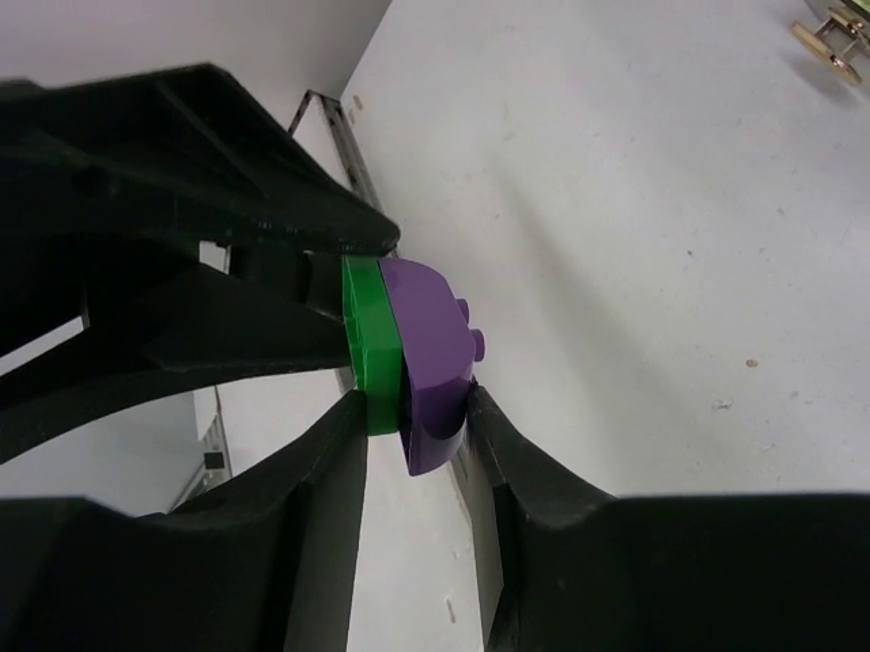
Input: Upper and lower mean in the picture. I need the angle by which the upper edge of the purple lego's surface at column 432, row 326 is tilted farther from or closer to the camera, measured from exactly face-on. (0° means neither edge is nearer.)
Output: farther from the camera by 53°
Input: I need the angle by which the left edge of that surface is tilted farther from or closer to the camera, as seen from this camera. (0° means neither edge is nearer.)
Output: closer to the camera by 4°
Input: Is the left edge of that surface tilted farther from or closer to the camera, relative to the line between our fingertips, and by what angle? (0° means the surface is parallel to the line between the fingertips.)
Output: closer to the camera by 3°
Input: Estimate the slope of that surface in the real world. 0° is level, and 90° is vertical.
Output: 65°
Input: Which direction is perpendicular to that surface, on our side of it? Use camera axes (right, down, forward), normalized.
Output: (0.04, -0.79, -0.61)
